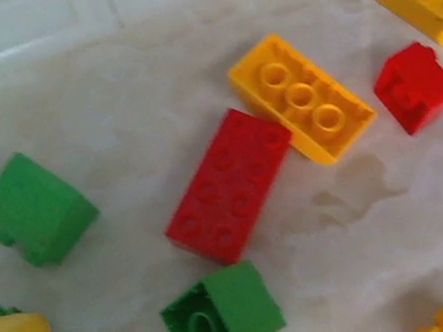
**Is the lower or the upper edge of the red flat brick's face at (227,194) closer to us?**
the lower edge

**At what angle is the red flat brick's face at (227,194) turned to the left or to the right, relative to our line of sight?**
to the left by 4 deg

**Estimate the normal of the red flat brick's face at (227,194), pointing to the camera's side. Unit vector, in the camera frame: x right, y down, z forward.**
(-0.08, -0.32, -0.94)

